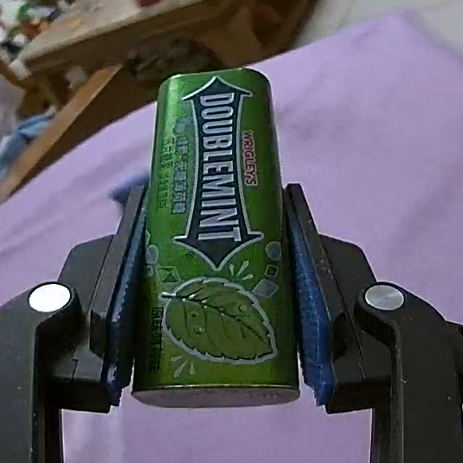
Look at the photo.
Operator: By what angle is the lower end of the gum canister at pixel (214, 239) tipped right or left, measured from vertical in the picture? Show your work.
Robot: Ends: lower (218, 407); upper (210, 69)
Result: right by 1 deg
